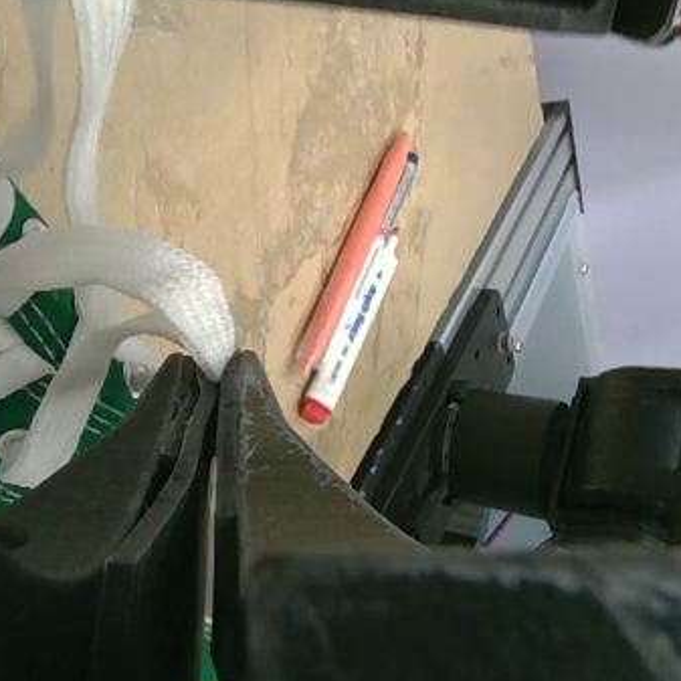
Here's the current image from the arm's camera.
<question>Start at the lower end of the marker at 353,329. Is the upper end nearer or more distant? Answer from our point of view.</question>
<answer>more distant</answer>
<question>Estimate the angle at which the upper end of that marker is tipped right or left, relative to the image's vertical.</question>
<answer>right by 25 degrees</answer>
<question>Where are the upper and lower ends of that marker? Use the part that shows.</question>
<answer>396,236 and 310,423</answer>
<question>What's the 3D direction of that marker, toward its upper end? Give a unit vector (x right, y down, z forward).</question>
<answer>[0.38, -0.79, 0.48]</answer>
